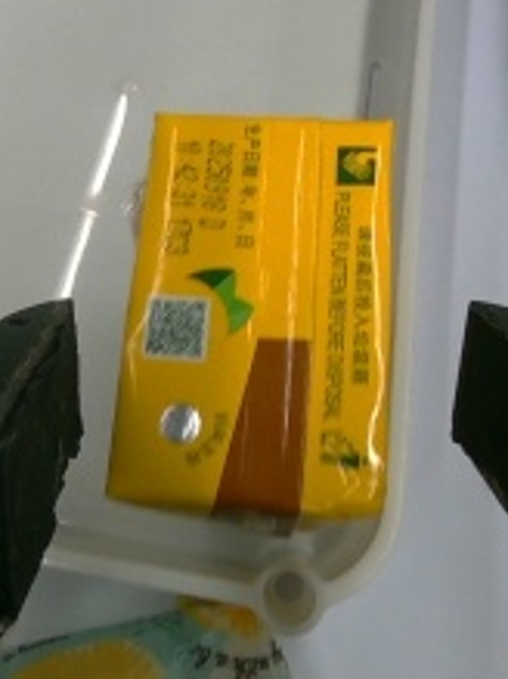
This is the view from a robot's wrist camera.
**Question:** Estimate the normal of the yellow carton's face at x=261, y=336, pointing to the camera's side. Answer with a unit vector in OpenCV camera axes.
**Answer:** x=-0.06, y=-0.26, z=-0.96

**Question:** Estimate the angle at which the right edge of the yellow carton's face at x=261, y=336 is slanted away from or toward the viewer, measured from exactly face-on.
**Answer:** Toward the viewer by 3 degrees.

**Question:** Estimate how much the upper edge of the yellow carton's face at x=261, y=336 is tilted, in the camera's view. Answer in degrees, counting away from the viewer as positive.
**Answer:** 15

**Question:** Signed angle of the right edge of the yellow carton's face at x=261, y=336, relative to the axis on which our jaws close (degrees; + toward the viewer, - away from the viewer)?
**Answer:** 7

